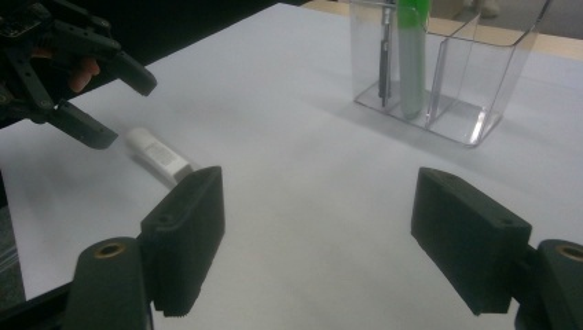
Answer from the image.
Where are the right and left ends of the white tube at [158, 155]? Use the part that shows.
[185, 177] and [128, 131]
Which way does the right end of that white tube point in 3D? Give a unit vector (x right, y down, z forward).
(0.74, 0.43, -0.51)
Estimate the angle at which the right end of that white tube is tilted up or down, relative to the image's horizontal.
Down by 39°.
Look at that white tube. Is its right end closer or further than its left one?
Closer.
